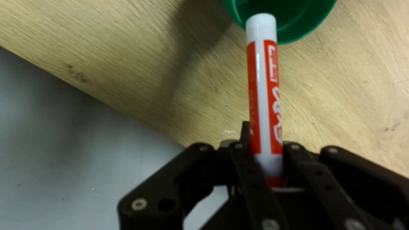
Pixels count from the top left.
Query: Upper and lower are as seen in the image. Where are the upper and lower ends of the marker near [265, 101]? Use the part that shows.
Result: [259, 13] and [270, 186]
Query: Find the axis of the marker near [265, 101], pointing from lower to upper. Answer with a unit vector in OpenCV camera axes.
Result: (-0.03, -0.99, 0.12)
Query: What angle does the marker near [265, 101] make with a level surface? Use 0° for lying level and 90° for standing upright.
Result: 37°
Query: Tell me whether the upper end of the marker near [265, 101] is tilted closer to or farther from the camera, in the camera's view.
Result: farther
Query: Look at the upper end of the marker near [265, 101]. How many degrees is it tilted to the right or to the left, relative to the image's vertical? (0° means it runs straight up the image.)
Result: 4° left
